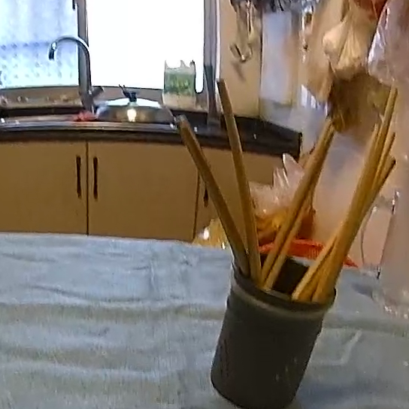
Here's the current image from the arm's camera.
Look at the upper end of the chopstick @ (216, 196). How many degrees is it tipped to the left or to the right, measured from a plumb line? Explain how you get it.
Ends: upper (178, 117); lower (250, 277)
Axis, lower to upper (right, down, forward): (-0.35, -0.78, -0.52)
Up: (0.12, -0.96, -0.24)
Result: left by 28°
